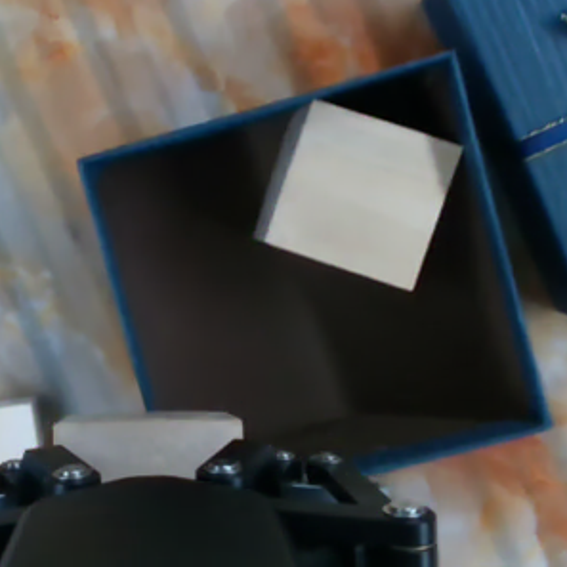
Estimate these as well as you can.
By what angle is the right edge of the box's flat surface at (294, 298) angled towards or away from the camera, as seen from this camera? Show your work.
Normal (right, down, forward): x=0.08, y=0.15, z=-0.99
Result: Away by 5 degrees.
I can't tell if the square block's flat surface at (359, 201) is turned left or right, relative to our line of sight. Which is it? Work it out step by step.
Normal (right, down, forward): x=0.10, y=0.11, z=-0.99
Result: Right.
